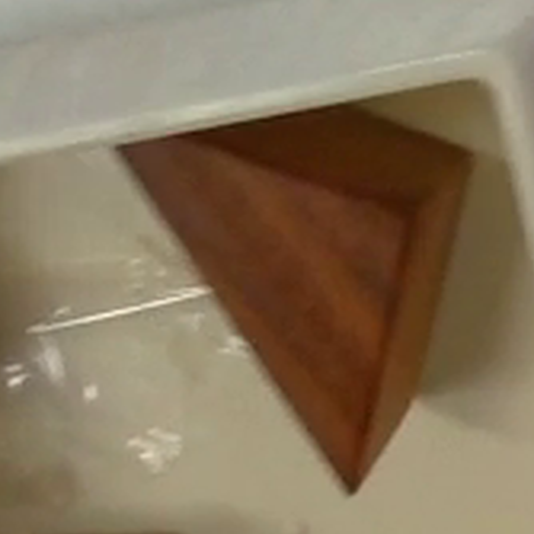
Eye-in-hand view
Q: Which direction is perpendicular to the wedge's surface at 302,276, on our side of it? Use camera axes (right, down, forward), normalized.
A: (-0.31, 0.35, -0.88)
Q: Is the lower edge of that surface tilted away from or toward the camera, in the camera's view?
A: away
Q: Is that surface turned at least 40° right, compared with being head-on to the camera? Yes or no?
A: no
